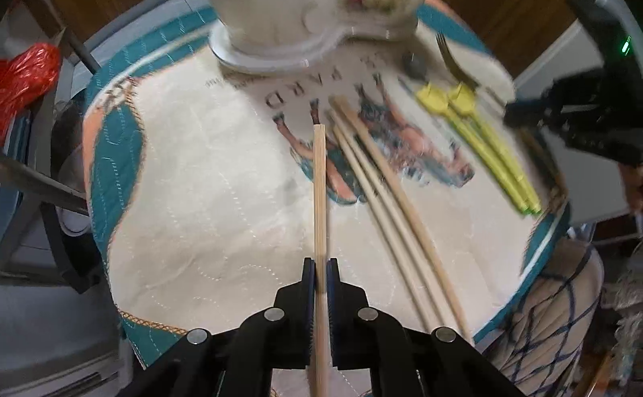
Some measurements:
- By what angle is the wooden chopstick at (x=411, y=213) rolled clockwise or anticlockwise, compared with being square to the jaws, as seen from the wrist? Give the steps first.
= Ends: upper (x=335, y=93); lower (x=469, y=340)
Axis, lower to upper (right, down, forward): (-0.47, -0.86, 0.16)
Fingers: (-0.02, -0.23, 0.97)
Result: 31° anticlockwise
